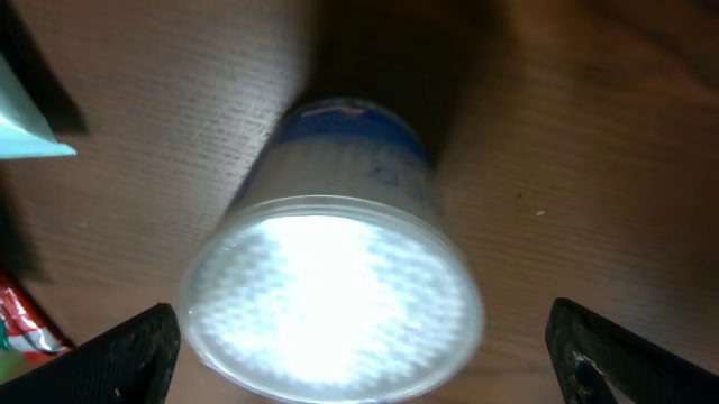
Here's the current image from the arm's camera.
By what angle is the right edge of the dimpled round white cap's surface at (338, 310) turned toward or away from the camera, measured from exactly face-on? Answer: Toward by 5°.
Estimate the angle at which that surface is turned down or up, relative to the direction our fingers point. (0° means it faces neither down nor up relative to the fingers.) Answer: Down by 1°.
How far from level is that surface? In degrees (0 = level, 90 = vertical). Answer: 9°.
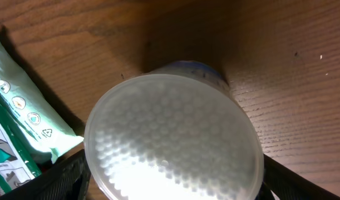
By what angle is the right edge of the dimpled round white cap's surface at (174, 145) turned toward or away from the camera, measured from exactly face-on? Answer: Toward by 8°.
